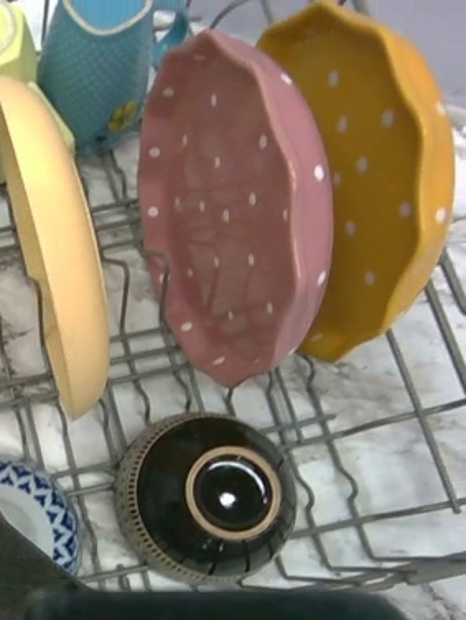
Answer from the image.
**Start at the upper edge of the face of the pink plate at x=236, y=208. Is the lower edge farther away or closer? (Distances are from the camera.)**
farther away

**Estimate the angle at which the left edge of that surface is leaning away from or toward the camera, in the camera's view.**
64° away

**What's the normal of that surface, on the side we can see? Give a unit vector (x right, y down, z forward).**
x=-0.89, y=0.18, z=-0.41

